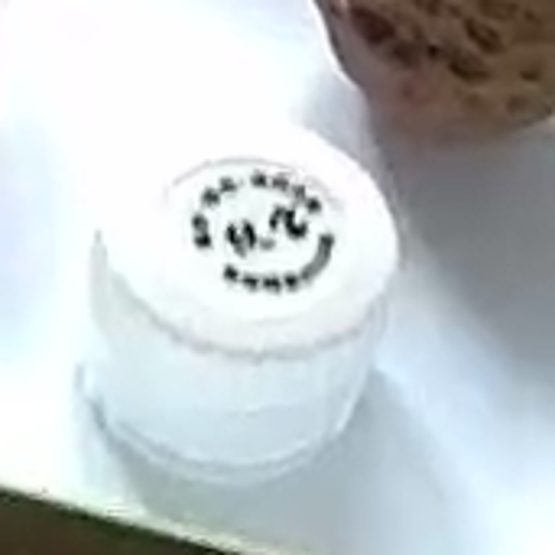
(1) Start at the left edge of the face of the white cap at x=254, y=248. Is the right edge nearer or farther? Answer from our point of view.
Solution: Farther
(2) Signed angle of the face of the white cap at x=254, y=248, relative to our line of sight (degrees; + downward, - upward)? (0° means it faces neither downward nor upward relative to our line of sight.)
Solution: -39
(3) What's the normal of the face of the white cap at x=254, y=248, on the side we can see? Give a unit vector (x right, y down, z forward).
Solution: x=0.15, y=-0.61, z=-0.78
